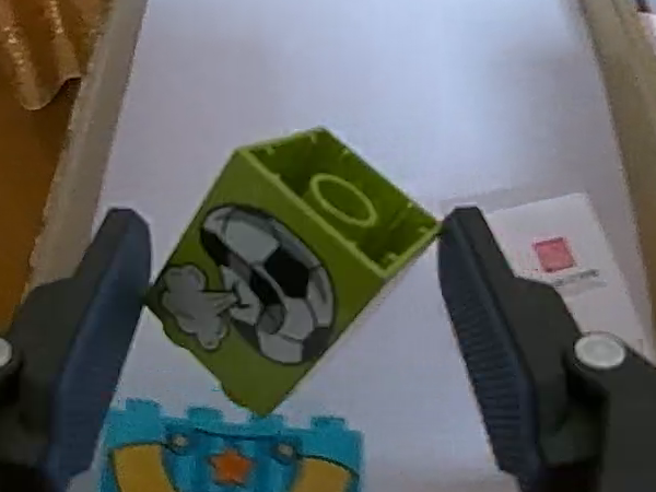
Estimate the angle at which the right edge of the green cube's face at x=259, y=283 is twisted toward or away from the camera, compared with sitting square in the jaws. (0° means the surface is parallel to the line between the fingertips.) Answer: toward the camera by 27 degrees
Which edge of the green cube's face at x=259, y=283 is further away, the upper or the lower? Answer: the lower edge
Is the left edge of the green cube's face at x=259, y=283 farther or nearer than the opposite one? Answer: farther
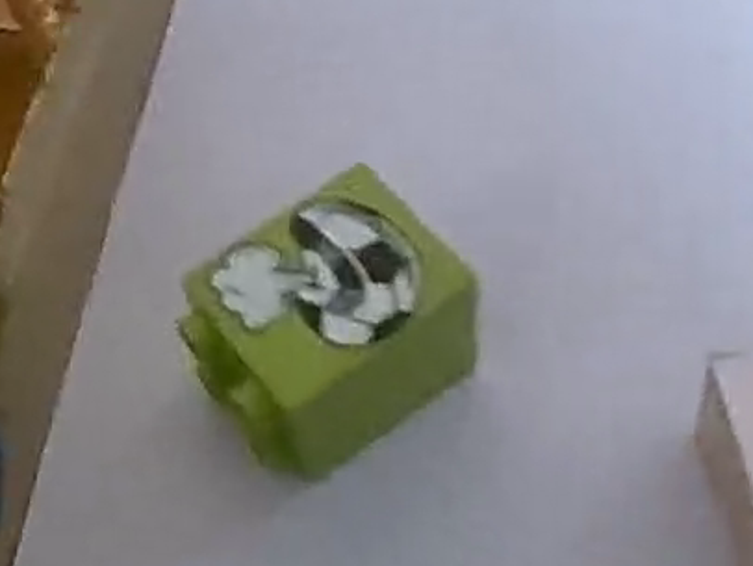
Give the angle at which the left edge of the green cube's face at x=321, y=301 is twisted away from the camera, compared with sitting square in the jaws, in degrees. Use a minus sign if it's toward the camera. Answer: 1
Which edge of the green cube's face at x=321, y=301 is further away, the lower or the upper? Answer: the upper edge
